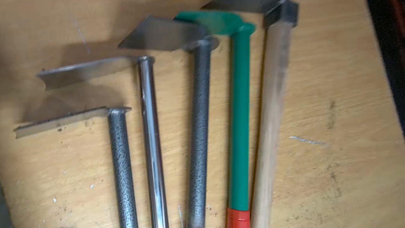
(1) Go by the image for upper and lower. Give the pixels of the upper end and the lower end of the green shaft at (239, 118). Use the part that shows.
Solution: (241, 23) and (238, 210)
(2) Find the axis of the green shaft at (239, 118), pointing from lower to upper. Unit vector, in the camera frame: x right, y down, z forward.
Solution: x=0.01, y=-0.99, z=0.11
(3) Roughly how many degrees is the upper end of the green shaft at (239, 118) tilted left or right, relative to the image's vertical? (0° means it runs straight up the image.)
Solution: right by 1 degree
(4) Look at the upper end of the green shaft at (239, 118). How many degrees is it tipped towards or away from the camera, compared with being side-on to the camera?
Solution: away by 6 degrees
